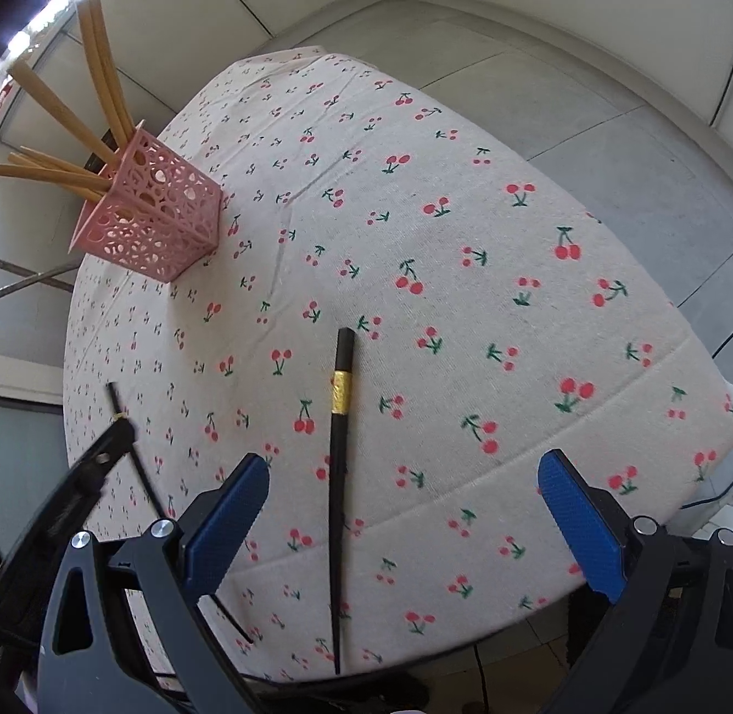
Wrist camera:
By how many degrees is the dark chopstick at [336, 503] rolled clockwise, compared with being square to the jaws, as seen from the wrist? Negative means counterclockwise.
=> 3
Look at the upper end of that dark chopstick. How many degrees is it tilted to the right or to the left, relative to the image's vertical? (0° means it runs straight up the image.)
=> To the right by 1 degree.
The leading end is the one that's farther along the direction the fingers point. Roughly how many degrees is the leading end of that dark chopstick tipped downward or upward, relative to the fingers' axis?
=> Upward by 67 degrees.
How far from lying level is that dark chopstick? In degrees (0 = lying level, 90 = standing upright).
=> 0 degrees.
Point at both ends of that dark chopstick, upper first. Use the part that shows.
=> [347, 328] and [338, 675]
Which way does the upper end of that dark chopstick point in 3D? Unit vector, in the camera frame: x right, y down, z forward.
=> (0.07, -0.99, 0.15)
